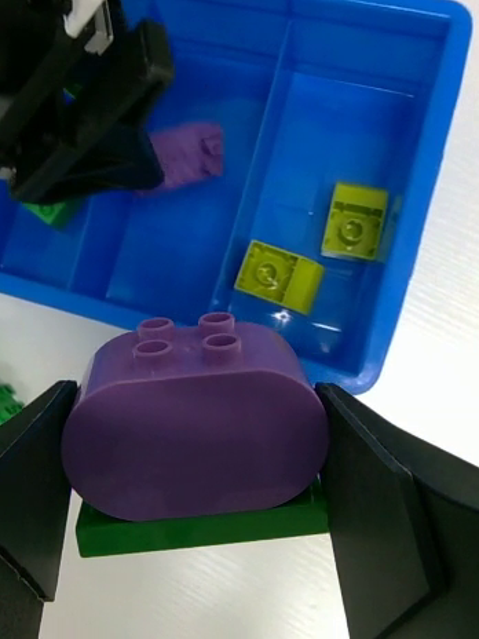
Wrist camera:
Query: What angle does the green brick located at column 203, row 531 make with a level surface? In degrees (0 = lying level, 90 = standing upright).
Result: 7°
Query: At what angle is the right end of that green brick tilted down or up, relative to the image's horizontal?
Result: 6° up
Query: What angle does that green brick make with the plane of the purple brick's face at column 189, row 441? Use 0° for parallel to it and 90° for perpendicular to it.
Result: 2°
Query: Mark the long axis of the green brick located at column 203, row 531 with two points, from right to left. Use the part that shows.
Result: column 328, row 517 and column 76, row 544
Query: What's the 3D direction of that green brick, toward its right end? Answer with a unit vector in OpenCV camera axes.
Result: [0.99, -0.12, 0.02]
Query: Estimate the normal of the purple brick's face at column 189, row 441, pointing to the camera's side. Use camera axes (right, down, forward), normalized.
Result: [0.09, 0.30, -0.95]
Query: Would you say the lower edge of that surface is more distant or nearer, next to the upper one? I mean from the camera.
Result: more distant
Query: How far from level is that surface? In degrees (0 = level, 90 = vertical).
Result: 23°
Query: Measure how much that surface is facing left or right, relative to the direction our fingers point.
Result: 2° right
